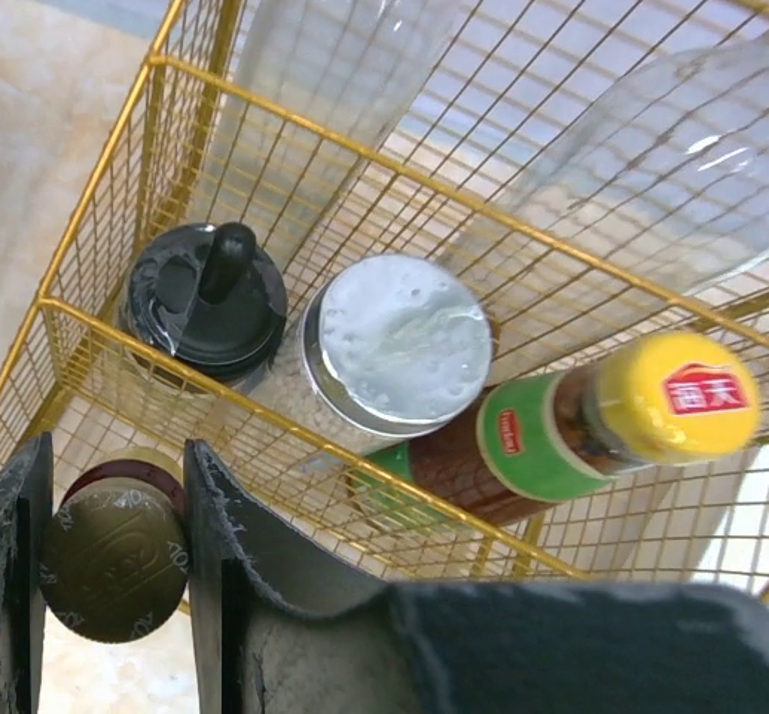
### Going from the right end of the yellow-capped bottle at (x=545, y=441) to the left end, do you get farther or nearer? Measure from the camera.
Farther.

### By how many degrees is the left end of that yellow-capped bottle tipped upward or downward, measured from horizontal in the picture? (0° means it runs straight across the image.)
16° downward.

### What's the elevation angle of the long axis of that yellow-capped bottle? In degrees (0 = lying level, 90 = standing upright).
82°.

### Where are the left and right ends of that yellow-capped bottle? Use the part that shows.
(x=381, y=487) and (x=756, y=382)

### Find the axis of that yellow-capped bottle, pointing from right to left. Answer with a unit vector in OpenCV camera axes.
[-0.49, 0.33, 0.81]

